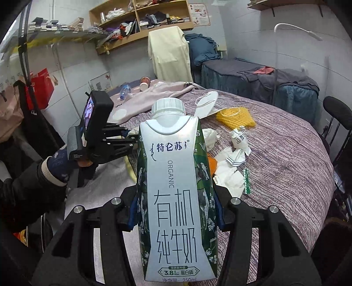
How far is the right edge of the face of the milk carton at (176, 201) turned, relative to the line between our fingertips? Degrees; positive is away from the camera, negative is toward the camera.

-2

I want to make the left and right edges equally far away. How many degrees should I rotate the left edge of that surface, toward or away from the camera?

turn it toward the camera by 2 degrees

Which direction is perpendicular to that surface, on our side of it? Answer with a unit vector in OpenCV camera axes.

x=-0.04, y=-0.46, z=-0.89

